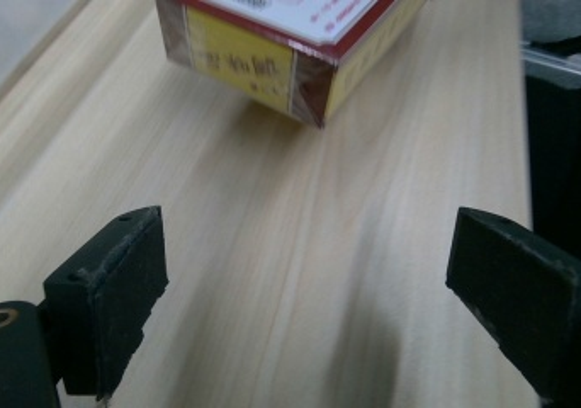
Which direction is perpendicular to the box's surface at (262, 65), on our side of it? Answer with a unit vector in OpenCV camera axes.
[-0.50, 0.67, -0.56]
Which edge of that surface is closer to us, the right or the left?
right
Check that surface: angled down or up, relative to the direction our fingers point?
down
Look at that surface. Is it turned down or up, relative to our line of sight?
down
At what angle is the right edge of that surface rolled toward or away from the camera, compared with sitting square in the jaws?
toward by 31 degrees
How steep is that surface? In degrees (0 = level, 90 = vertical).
83 degrees
